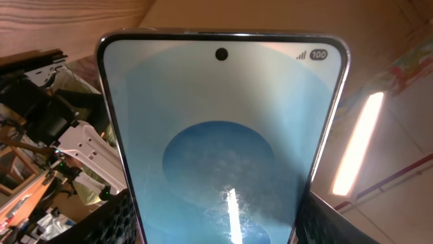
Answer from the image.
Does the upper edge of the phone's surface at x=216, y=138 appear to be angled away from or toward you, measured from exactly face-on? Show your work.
Normal (right, down, forward): [-0.01, 0.42, -0.91]
Result: toward

